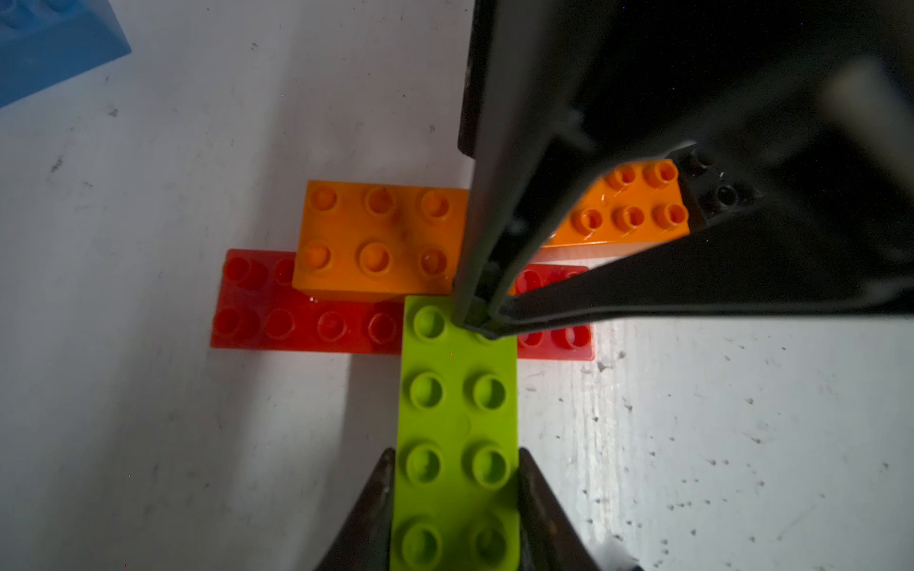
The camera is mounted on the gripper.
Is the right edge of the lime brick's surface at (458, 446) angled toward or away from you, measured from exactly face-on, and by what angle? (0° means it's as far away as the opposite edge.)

away by 2°

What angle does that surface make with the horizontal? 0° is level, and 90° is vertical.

3°

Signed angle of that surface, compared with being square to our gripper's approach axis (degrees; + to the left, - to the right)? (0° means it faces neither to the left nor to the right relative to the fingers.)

-2

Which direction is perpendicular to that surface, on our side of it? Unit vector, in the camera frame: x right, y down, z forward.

x=0.03, y=-0.24, z=-0.97

